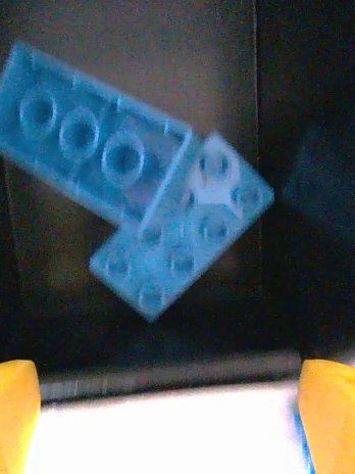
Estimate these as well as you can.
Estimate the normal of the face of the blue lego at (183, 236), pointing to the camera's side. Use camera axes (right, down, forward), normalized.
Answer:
[0.12, 0.21, -0.97]
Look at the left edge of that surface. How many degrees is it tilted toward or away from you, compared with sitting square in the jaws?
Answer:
toward me by 5°
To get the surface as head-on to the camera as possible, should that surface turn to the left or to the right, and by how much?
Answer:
turn it to the left by 8°
